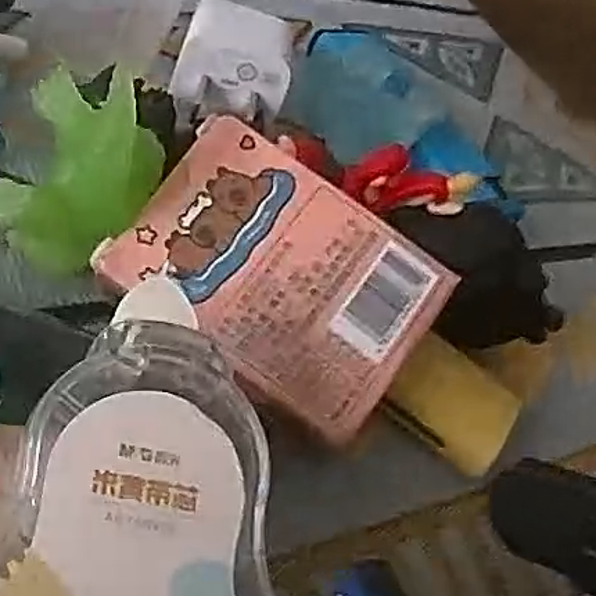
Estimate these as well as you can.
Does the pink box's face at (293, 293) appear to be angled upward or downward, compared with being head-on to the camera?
up

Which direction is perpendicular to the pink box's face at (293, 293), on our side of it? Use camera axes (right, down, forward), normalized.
(0.14, -0.28, -0.95)

